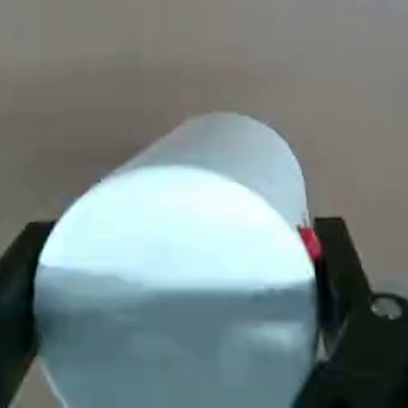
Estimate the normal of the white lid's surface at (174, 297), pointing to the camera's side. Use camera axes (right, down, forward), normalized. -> (-0.12, 0.31, -0.94)
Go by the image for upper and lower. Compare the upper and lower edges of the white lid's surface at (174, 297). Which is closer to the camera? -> Upper
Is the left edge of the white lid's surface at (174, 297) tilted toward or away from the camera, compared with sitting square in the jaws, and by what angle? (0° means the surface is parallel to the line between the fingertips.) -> Away by 5 degrees
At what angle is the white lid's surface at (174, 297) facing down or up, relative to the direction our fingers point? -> Up by 5 degrees
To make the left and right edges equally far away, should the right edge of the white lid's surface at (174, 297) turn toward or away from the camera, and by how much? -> Turn it away from the camera by 10 degrees
